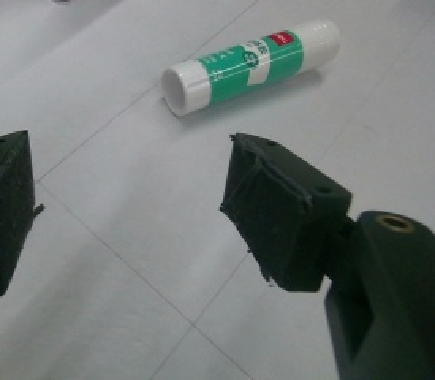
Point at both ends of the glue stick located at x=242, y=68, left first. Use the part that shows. x=163, y=95 and x=338, y=36
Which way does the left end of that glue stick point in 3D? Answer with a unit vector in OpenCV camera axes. x=-0.82, y=0.35, z=-0.45
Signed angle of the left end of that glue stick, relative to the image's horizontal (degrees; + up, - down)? -19
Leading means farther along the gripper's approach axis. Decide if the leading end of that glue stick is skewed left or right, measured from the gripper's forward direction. right
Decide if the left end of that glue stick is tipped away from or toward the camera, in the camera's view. toward
